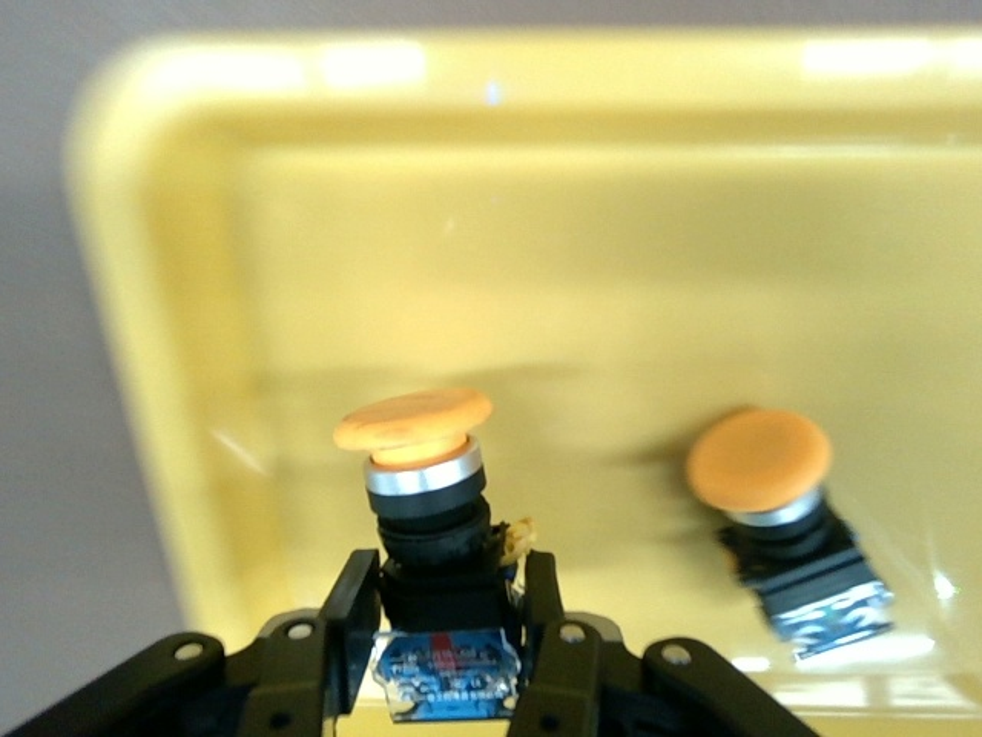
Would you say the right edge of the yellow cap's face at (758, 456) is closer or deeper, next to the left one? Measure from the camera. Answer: Closer.
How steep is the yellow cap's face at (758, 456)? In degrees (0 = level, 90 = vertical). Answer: 70 degrees.
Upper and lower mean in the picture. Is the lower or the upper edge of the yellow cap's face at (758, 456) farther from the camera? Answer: Upper.
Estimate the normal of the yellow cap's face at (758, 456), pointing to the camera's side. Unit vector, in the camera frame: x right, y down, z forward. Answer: (-0.50, -0.61, -0.62)
